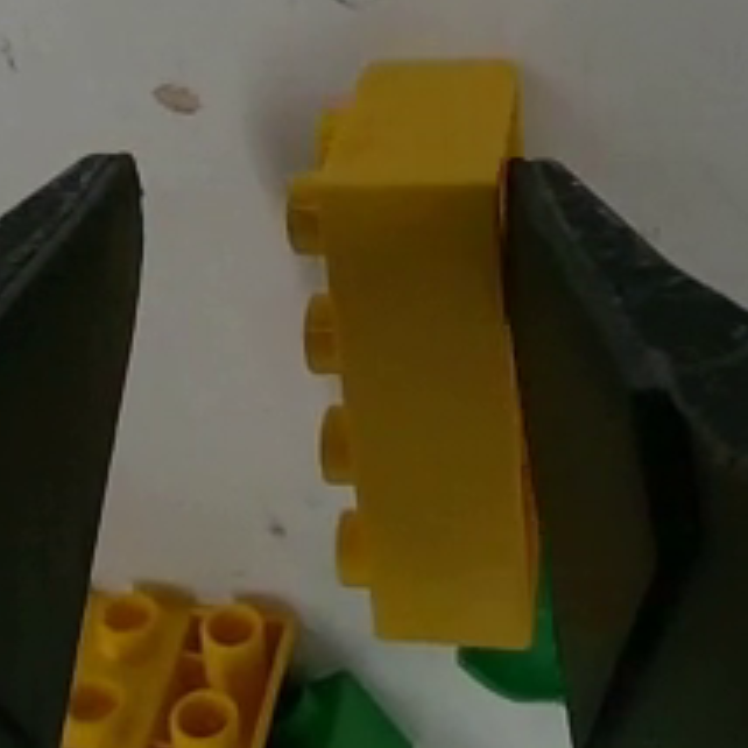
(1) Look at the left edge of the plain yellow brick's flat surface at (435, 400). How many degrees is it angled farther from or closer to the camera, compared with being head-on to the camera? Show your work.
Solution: Normal (right, down, forward): (-0.17, 0.59, -0.79)
Result: 10 degrees farther from the camera.
